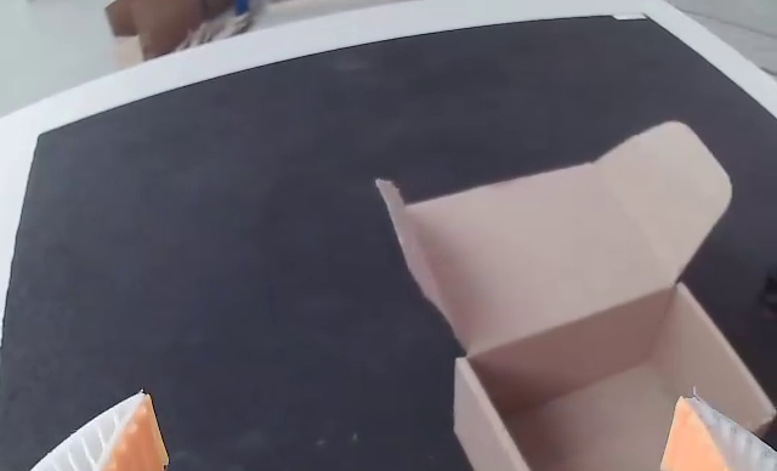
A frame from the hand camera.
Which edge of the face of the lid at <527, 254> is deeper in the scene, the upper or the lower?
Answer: upper
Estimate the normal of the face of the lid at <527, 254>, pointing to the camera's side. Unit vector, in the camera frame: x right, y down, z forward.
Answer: (-0.02, -0.65, -0.76)
